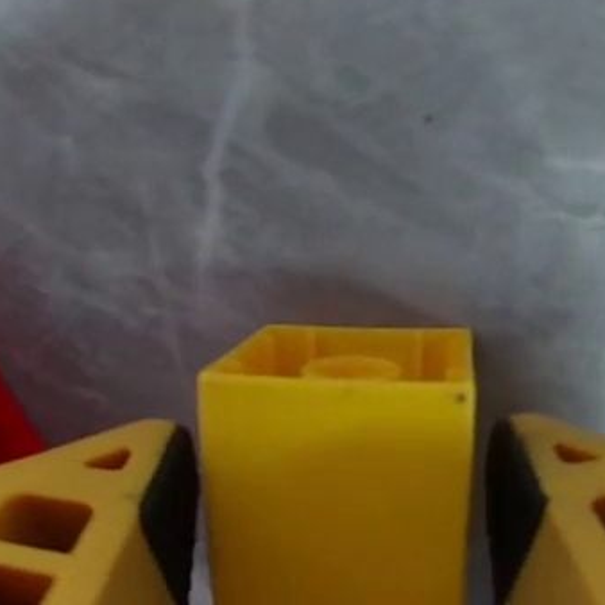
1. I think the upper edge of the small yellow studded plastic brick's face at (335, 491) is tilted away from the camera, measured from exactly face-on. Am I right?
no
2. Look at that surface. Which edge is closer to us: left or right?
the right edge
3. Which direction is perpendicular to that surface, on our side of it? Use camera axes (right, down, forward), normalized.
(-0.21, 0.20, -0.96)
